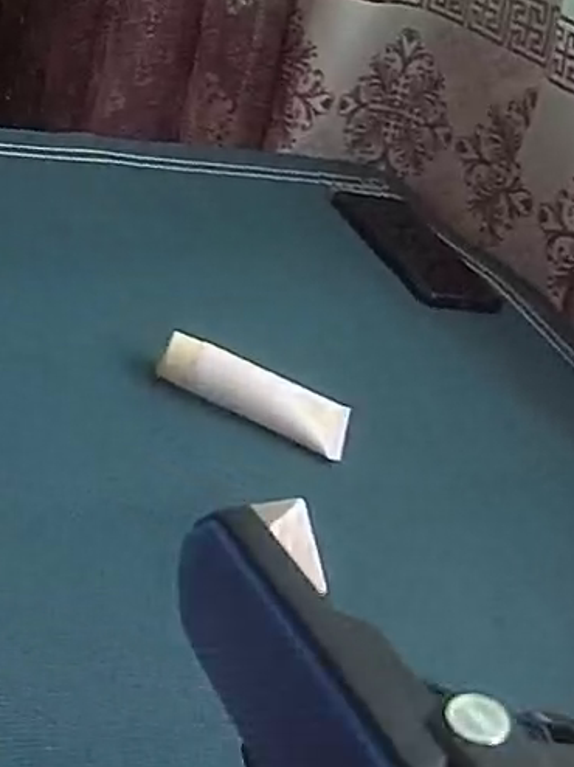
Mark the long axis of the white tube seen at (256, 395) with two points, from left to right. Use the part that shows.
(161, 350) and (350, 439)

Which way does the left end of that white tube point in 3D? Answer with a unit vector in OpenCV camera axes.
x=-0.89, y=-0.41, z=-0.19

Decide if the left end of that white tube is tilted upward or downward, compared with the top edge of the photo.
upward

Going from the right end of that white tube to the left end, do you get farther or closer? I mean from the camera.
closer

